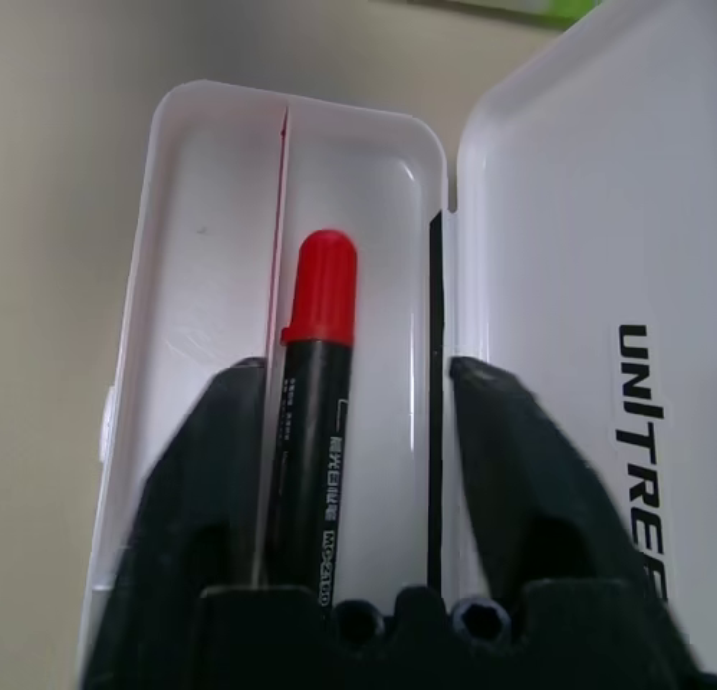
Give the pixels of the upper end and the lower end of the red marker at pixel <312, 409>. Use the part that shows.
<330, 230> and <292, 601>

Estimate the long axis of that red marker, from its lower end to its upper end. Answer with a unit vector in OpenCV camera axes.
(0.08, -0.95, 0.29)

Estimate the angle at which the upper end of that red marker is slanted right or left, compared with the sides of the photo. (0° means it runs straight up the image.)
Right by 6°.

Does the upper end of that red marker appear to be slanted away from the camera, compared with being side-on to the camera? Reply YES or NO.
YES

